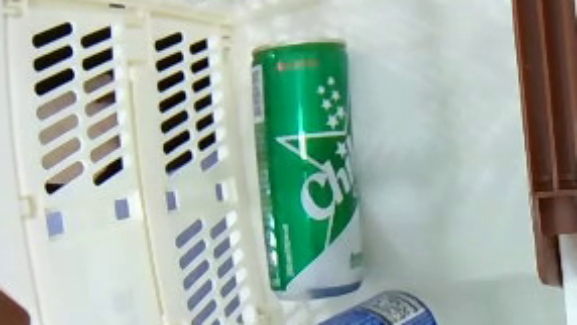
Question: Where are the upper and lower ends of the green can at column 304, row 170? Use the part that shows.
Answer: column 294, row 43 and column 319, row 297

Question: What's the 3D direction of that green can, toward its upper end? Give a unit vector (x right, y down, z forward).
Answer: [-0.11, -0.99, 0.05]

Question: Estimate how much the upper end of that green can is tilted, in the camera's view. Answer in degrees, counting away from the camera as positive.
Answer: 2

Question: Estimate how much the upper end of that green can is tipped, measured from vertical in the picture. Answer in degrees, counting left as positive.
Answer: 6

